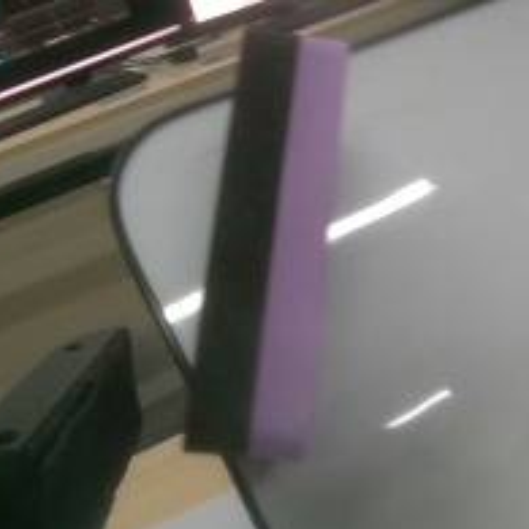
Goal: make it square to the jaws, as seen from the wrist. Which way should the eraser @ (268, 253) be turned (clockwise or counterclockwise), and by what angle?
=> Turn it counterclockwise by 8 deg
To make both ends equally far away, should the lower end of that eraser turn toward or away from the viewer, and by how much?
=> Turn it away from the viewer by 17 deg
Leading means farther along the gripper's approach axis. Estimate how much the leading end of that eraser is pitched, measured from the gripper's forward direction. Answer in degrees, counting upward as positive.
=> 64
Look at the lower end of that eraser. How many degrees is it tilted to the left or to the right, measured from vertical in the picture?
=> To the left by 7 deg
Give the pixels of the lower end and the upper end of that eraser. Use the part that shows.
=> (242, 457) and (295, 33)
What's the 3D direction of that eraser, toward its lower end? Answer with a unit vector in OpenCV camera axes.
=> (-0.12, 0.96, -0.25)
